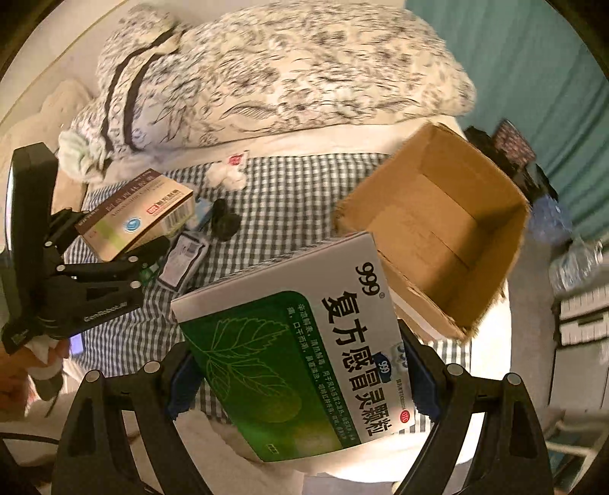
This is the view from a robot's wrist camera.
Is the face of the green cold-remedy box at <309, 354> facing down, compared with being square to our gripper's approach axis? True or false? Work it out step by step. Normal (right, down, forward): (0.01, 0.04, -1.00)
Fingers: (0.00, -0.22, 0.97)
Result: false
